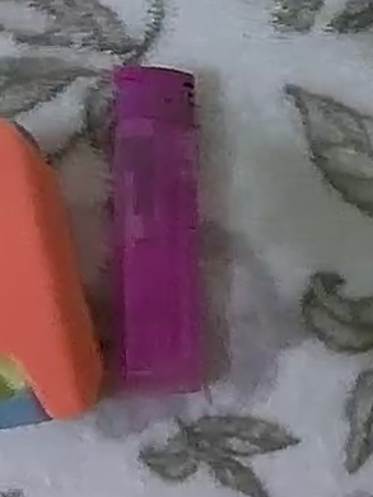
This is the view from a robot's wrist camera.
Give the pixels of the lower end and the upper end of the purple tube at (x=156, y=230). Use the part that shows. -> (x=159, y=392) and (x=153, y=66)
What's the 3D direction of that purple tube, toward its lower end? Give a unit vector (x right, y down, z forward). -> (0.03, 0.99, -0.11)
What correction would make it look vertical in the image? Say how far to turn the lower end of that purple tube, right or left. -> turn it left by 1°
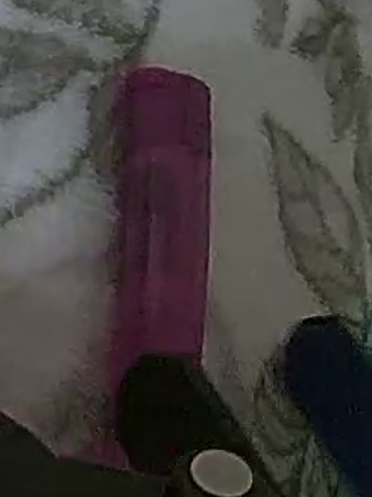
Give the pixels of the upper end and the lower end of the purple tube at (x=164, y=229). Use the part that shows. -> (x=165, y=65) and (x=149, y=393)
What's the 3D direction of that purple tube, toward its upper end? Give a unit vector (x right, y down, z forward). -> (0.02, -1.00, 0.10)
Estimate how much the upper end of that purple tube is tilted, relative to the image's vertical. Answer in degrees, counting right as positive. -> 3
